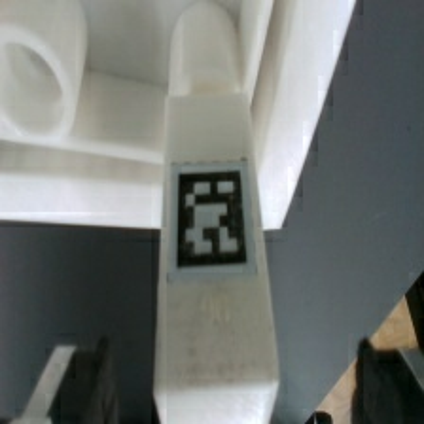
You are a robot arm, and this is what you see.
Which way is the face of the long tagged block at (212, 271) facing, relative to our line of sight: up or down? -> Up.
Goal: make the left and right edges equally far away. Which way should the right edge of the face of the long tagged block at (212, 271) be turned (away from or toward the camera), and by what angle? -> 0 degrees.
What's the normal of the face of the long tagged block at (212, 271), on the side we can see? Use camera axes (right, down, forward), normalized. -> (0.00, -0.60, -0.80)
